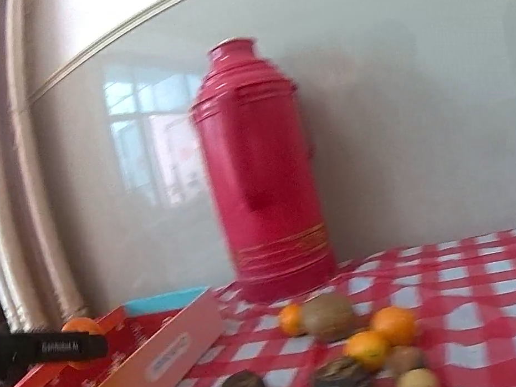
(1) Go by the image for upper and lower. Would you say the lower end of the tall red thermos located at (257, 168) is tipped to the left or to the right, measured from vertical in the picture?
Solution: right
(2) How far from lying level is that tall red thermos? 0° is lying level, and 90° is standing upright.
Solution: 87°
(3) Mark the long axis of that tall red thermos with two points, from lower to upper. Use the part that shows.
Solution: (288, 298) and (236, 37)
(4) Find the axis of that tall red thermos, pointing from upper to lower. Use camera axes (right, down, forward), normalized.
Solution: (0.23, 0.97, 0.04)
